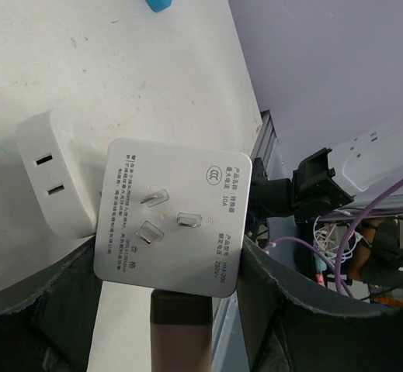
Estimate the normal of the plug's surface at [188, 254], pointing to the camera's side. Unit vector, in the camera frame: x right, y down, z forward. (0.01, -0.03, -1.00)
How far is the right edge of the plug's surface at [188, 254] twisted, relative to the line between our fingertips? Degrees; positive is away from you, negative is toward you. -3
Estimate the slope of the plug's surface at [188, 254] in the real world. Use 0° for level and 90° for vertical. 63°
